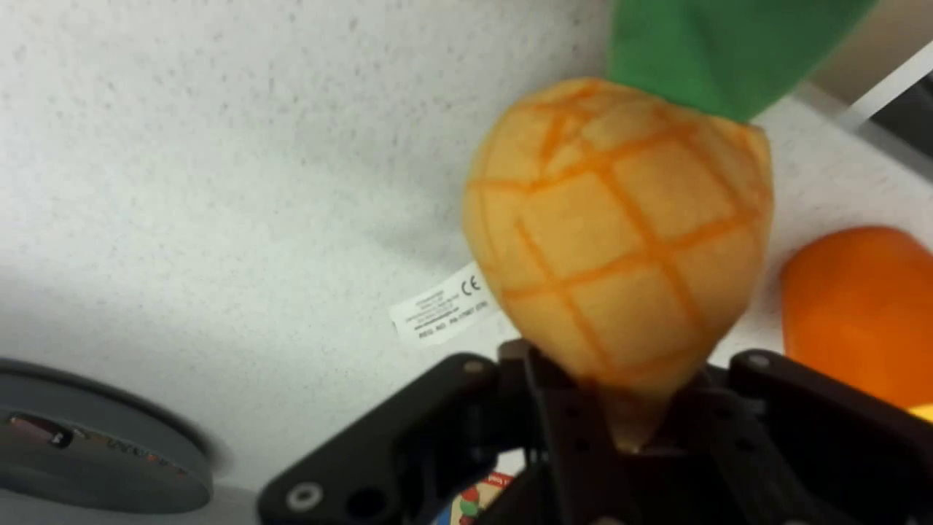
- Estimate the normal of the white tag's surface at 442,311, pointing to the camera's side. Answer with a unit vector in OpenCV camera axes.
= [-0.05, 0.73, -0.68]
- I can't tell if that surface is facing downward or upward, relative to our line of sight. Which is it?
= Down
